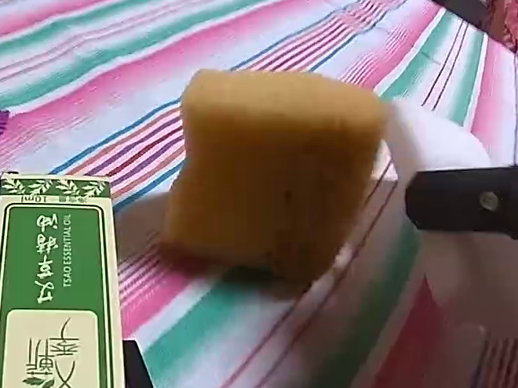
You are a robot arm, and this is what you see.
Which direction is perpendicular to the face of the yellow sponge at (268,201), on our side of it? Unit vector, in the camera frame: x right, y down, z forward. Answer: x=-0.01, y=0.67, z=-0.74
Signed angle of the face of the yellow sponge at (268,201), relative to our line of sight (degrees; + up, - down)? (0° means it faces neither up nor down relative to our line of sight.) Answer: -43
